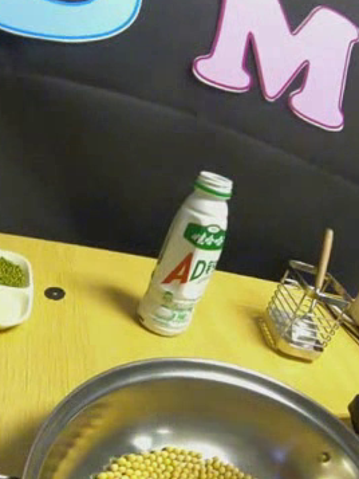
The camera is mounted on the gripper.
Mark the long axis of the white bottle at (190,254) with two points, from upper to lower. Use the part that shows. (217,174) and (157,333)
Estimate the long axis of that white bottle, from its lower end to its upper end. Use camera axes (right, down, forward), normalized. x=0.31, y=-0.93, z=-0.22
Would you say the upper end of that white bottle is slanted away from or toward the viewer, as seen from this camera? Toward.
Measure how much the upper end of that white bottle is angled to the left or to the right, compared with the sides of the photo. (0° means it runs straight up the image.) 21 degrees right.
